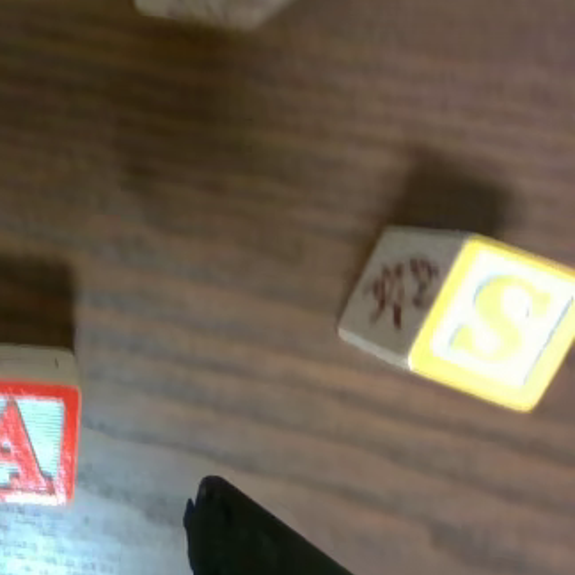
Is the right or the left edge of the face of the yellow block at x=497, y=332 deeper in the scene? right
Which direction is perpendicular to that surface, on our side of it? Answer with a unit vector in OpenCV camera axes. (0.37, 0.15, -0.92)
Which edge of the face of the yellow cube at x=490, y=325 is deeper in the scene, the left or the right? right
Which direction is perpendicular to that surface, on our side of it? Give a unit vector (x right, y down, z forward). (0.37, 0.15, -0.92)
